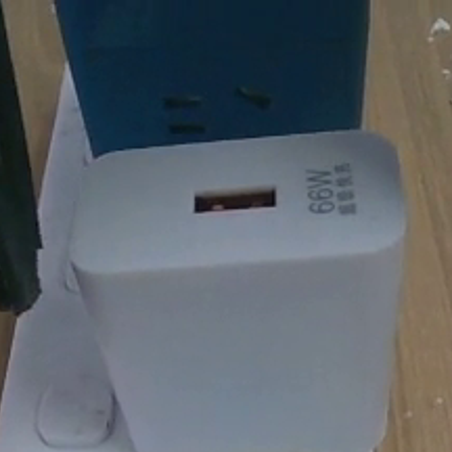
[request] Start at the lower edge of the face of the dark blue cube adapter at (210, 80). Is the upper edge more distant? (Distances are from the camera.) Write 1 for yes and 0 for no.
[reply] 0
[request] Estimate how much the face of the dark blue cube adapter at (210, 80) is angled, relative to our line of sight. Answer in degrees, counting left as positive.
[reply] 0
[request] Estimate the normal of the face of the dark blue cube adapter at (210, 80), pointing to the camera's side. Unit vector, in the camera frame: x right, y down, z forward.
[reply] (0.01, 0.65, -0.76)
